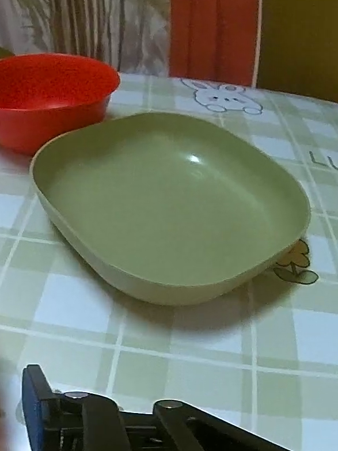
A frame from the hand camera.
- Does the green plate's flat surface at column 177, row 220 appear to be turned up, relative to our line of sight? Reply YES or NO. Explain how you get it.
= Normal (right, down, forward): (0.12, -0.74, -0.67)
Result: YES
